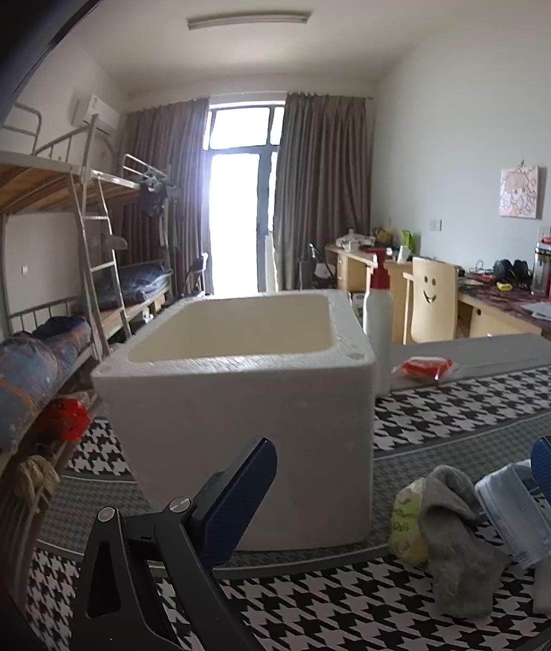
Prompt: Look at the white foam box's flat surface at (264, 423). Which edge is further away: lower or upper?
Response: Lower.

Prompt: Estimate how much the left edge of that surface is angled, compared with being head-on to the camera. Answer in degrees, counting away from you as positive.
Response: 7

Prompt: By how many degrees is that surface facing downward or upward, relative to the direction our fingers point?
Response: Down by 8 deg.

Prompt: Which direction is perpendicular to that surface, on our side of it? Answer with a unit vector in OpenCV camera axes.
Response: (-0.09, 0.32, -0.94)

